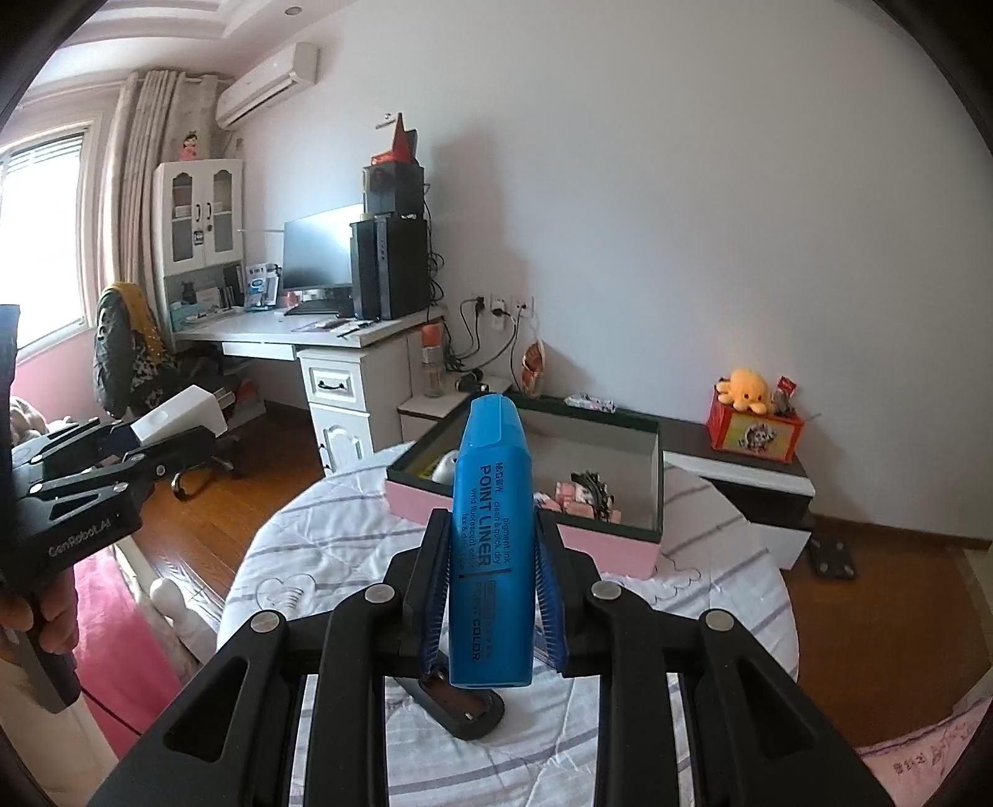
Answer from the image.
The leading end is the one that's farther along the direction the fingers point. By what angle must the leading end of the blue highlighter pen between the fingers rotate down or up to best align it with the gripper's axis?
turn it down by 35 degrees

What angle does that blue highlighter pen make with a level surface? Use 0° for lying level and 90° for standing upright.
22 degrees

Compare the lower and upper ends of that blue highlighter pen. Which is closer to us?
lower

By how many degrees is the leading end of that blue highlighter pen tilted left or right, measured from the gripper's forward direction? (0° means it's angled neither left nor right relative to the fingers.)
right by 1 degree

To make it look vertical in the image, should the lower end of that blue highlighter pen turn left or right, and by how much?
turn it right by 1 degree

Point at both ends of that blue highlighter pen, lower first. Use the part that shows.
(490,689) and (493,394)

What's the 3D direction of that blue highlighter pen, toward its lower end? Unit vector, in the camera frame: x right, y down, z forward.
[0.00, 0.72, -0.69]

